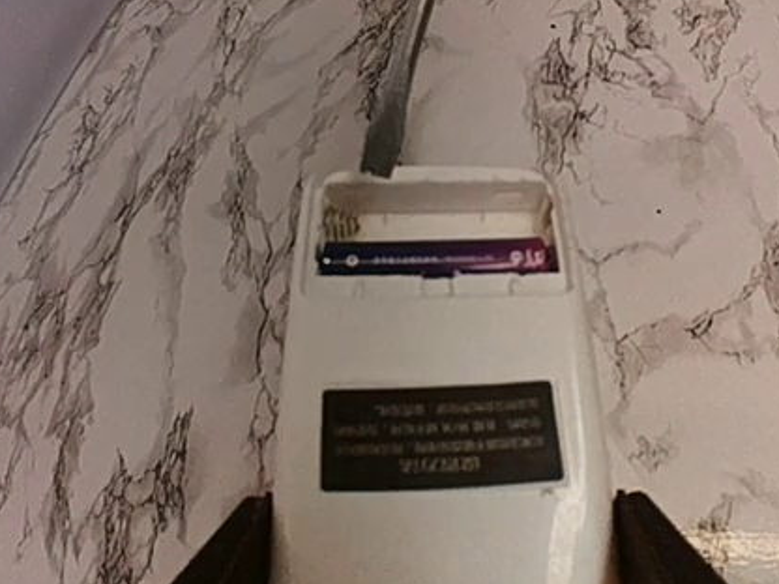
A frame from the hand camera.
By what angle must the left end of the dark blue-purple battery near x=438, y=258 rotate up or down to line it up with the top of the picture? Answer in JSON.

{"turn": "up", "degrees": 1}

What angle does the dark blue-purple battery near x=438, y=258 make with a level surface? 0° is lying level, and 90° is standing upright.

19°.

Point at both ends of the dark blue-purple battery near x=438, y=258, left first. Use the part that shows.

x=319, y=259 and x=557, y=255

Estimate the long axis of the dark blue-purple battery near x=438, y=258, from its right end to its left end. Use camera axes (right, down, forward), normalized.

(-1.00, 0.01, 0.04)

